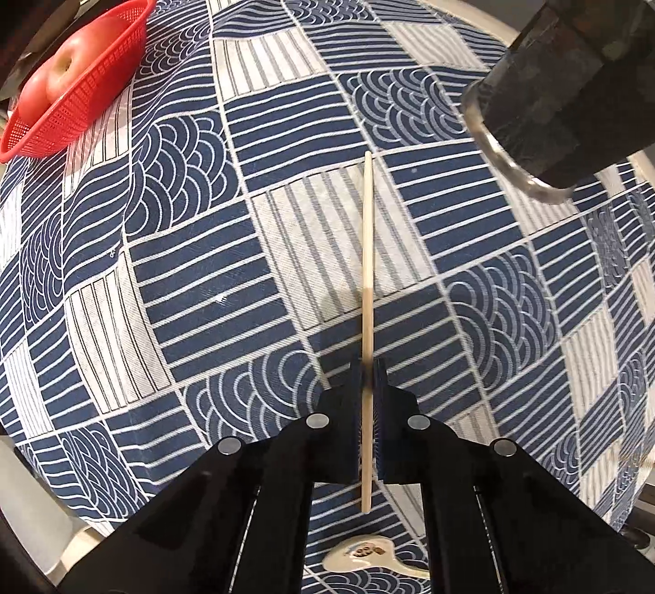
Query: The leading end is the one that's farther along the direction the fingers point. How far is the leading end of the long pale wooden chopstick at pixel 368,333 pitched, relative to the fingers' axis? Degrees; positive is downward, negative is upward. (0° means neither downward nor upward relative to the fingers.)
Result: -68
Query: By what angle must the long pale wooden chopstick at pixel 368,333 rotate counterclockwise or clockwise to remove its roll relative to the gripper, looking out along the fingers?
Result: 0 degrees
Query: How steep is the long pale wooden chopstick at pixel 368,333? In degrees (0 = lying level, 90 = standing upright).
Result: 2 degrees
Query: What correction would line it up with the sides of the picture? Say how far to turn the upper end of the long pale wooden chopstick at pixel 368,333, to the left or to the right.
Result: 0 degrees
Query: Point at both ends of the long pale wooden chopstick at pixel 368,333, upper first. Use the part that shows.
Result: 367,151 and 367,512
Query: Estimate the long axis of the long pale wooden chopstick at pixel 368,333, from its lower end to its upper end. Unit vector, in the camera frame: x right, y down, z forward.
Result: x=0.02, y=-0.99, z=0.11
